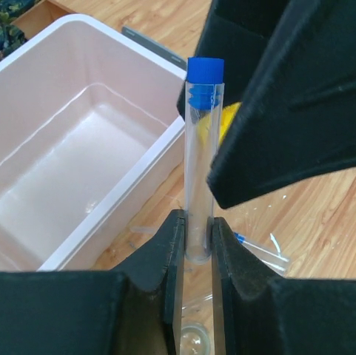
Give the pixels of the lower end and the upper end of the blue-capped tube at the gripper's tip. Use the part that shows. (196, 263) and (205, 58)
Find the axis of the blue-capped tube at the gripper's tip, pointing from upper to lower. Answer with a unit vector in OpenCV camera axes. (-0.02, 0.93, 0.36)
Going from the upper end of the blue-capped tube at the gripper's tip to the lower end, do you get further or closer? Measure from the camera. Further
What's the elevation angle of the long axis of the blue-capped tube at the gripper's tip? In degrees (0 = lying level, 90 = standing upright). 46°
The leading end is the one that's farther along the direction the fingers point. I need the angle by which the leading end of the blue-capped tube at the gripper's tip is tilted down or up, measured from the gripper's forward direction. 61° up
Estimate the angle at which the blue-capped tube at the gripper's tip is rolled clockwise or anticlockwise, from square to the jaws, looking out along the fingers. 2° clockwise
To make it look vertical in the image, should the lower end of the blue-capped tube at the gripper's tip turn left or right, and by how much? Turn it 3° right
